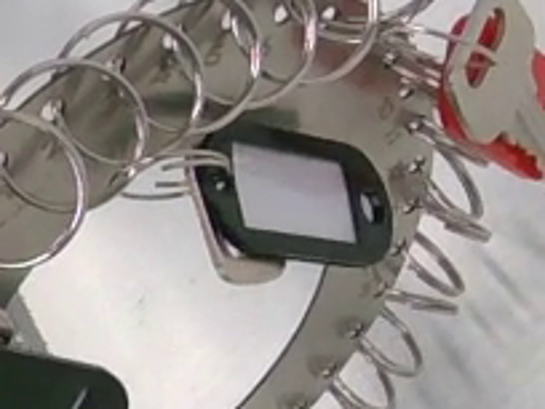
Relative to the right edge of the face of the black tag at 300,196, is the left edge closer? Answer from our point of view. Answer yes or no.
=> yes
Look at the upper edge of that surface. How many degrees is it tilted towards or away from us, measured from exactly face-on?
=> 8 degrees away
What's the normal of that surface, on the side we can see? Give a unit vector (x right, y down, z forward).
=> [0.63, -0.10, -0.77]
